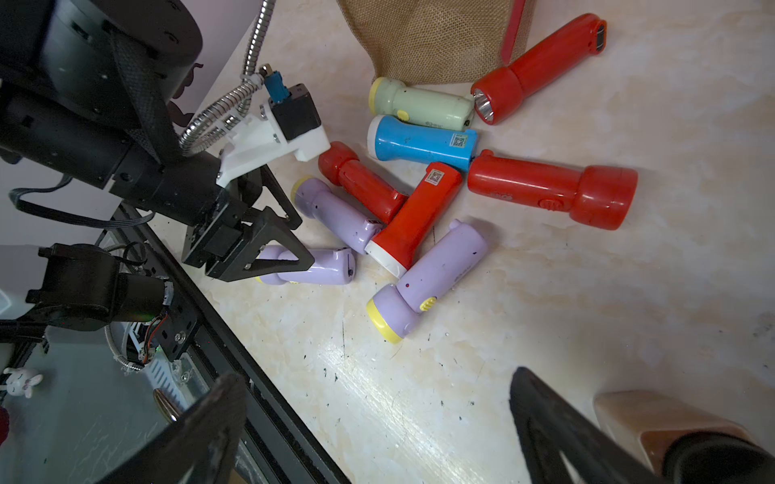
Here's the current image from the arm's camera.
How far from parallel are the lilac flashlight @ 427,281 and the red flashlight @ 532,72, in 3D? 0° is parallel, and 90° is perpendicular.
13°
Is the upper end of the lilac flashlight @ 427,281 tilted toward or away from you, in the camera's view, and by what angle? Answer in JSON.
{"direction": "away", "degrees": 1}
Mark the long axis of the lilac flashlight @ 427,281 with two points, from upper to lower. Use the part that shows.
476,230 and 378,330
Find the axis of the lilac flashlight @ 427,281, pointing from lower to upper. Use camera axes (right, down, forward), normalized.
x=0.72, y=-0.69, z=0.00
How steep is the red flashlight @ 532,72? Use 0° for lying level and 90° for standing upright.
5°
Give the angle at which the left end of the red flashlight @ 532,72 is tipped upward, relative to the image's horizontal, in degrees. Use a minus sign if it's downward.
-35
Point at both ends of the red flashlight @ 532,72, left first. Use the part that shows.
476,111 and 605,21
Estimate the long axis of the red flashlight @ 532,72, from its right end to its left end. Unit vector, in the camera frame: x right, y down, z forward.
x=-0.85, y=0.53, z=0.08
